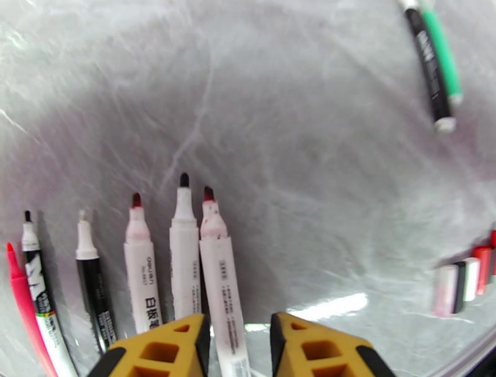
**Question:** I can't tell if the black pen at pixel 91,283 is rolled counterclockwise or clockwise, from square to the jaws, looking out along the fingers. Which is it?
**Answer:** Counterclockwise

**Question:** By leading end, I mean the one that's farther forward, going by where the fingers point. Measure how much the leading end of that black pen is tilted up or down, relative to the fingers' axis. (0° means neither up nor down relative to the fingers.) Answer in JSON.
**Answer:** {"direction": "up", "degrees": 57}

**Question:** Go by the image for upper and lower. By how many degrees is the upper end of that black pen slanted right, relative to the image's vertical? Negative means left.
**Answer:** -11

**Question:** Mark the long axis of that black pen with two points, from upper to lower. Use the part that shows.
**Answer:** 82,210 and 109,353

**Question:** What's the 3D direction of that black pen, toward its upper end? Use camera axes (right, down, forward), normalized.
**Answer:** (-0.12, -0.99, 0.12)

